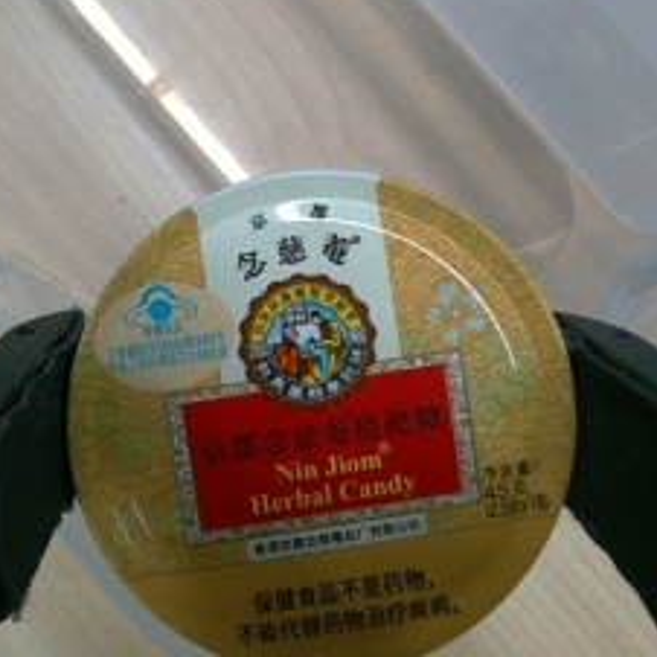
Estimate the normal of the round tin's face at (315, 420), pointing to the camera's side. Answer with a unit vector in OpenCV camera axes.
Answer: [0.12, 0.05, -0.99]
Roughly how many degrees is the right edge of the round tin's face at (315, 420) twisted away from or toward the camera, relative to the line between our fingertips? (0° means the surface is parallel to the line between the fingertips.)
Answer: 0 deg.
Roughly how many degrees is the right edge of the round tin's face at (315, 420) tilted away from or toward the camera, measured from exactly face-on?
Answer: Away by 6 deg.
